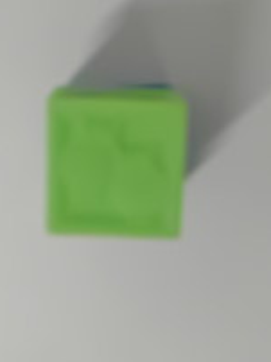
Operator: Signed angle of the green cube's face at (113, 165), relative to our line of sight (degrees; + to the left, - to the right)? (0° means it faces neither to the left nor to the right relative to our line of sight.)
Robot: -1
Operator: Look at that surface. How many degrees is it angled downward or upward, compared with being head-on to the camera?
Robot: 8° downward.
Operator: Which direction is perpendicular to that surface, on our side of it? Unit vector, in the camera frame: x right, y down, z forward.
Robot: [0.04, 0.16, -0.99]
